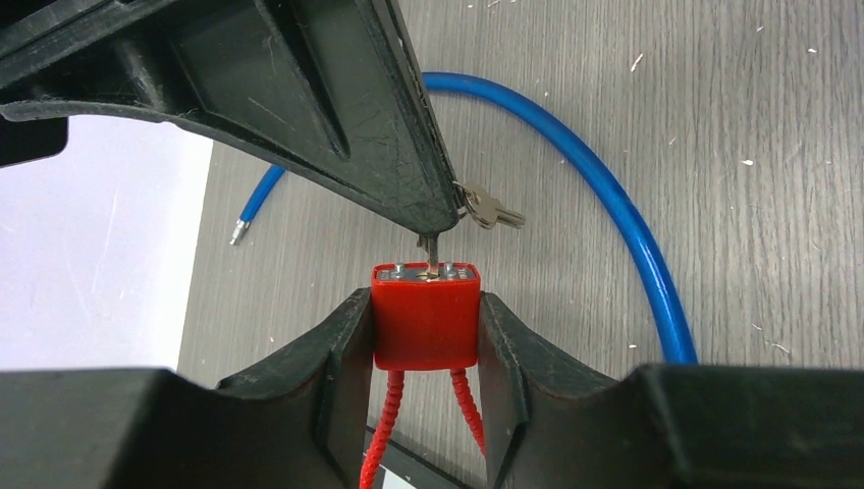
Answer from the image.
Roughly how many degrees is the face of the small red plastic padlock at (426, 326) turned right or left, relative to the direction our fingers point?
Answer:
right by 2 degrees
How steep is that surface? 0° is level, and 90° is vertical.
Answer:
48 degrees
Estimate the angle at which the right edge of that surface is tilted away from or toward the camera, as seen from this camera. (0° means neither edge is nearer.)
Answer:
away by 1 degree
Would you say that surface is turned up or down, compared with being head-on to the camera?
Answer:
down
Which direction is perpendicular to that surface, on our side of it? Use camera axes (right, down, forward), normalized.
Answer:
[0.03, 0.22, -0.97]
